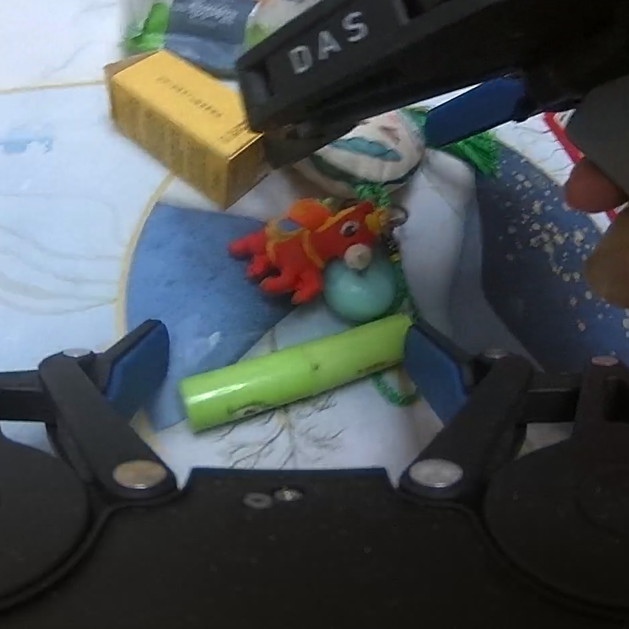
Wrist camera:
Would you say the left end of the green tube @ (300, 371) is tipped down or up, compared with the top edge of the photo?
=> down
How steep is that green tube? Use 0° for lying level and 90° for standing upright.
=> 3 degrees
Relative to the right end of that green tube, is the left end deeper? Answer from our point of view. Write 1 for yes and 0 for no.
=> 0
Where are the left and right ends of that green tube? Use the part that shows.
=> (184, 406) and (414, 330)
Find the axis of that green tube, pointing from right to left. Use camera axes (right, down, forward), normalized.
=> [-0.91, 0.28, -0.32]
